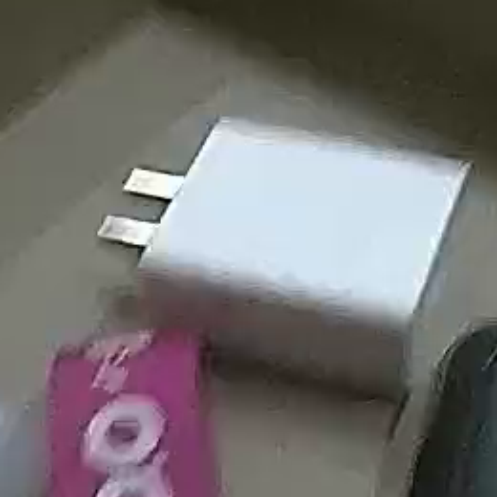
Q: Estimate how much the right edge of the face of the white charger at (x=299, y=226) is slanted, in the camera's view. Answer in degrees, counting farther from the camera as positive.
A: -4
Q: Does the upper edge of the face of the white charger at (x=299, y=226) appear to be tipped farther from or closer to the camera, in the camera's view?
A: farther
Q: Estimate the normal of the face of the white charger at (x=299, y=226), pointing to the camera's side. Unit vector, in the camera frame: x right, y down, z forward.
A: x=-0.09, y=-0.64, z=-0.76
